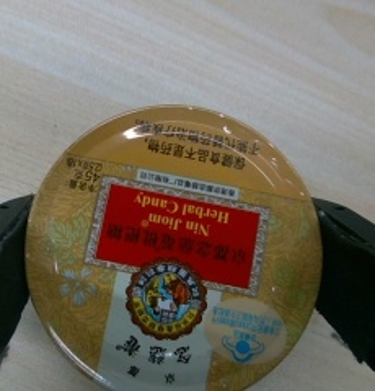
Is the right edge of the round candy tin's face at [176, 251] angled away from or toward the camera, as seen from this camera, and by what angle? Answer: 8° away
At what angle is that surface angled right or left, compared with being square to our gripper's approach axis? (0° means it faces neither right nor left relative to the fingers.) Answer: 2° right
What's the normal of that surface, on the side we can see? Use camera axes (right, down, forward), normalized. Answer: (0.17, -0.12, -0.98)
